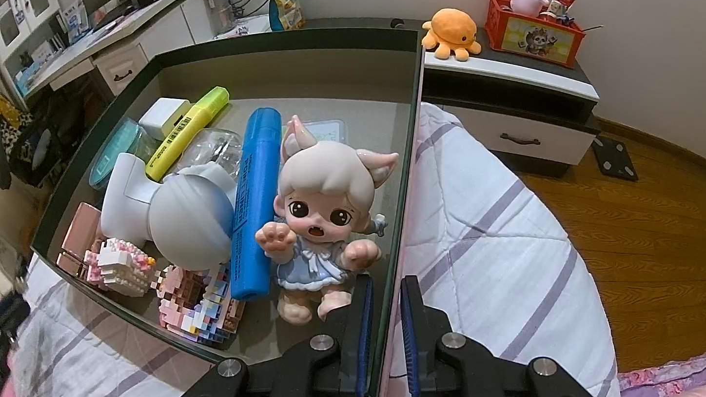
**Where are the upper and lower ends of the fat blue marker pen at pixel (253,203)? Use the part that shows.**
(269,107) and (246,300)

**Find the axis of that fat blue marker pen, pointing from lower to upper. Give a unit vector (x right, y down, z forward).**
x=-0.04, y=-0.88, z=0.48

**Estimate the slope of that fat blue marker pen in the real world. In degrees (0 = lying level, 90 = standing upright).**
6 degrees.

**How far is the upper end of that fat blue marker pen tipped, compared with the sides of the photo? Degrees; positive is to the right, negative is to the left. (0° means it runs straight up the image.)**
7

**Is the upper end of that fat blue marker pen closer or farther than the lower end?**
Farther.

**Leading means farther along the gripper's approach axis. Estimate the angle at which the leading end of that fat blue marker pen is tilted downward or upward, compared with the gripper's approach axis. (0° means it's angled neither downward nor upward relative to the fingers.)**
Upward by 49 degrees.

